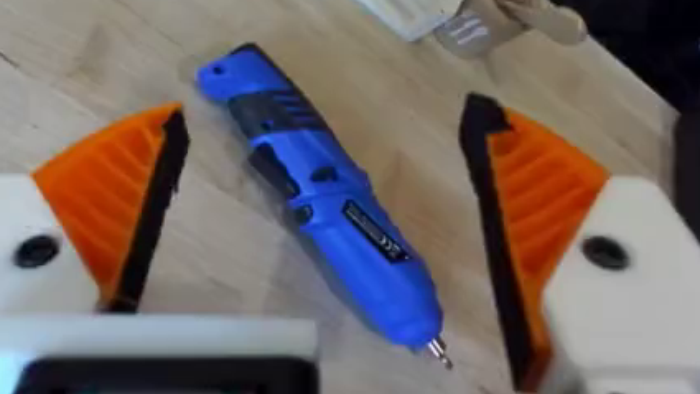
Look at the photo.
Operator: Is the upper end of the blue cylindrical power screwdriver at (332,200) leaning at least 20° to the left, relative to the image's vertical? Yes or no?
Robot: Yes
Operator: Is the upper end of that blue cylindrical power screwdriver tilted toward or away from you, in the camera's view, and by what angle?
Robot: 7° toward
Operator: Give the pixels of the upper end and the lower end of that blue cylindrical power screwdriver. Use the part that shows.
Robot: (227,50) and (450,366)
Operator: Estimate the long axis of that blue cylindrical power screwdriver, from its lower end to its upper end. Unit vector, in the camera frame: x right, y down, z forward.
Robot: [-0.58, -0.81, -0.12]
